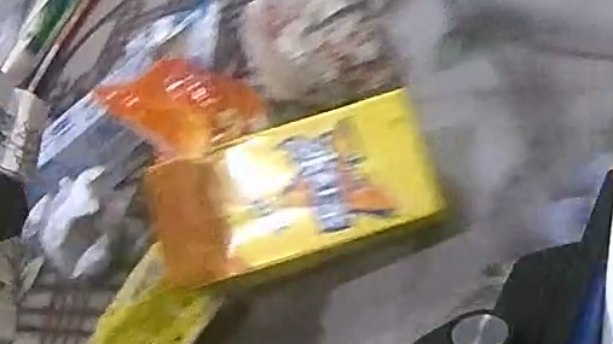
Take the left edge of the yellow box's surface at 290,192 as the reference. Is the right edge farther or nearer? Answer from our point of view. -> Nearer.
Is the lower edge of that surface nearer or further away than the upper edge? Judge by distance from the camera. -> Nearer.
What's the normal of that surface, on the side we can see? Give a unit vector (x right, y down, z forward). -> x=-0.29, y=-0.18, z=-0.94
